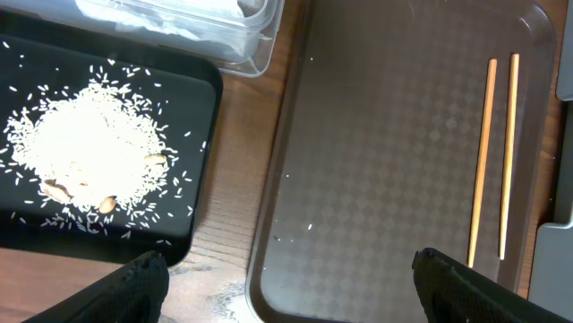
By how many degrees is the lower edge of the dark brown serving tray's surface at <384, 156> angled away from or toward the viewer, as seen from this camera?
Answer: toward the viewer by 3 degrees
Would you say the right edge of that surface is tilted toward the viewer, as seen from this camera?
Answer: no
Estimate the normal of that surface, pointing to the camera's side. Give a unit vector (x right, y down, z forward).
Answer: x=0.14, y=-0.02, z=-0.99
